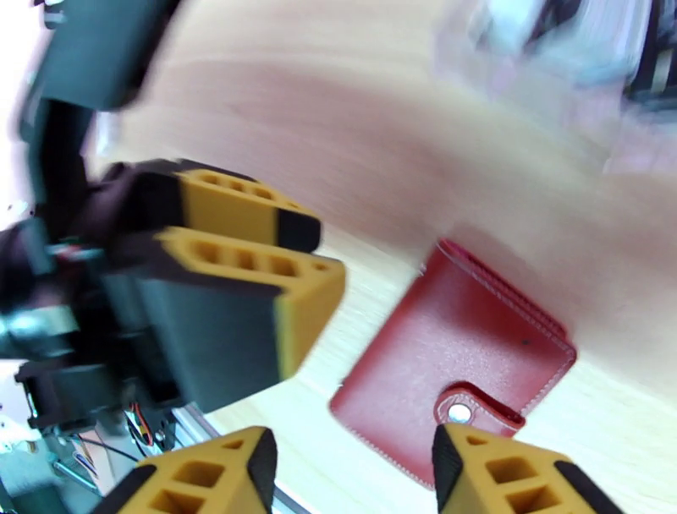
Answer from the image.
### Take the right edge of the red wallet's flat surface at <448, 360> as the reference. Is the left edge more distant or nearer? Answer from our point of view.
More distant.

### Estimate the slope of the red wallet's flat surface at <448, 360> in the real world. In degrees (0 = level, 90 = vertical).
0 deg.

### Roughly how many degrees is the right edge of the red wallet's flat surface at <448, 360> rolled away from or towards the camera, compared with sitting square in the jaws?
Towards the camera by 30 deg.

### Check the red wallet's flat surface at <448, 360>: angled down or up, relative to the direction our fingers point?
Up.

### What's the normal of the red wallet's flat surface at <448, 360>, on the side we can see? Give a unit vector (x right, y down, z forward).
(-0.54, 0.06, -0.84)

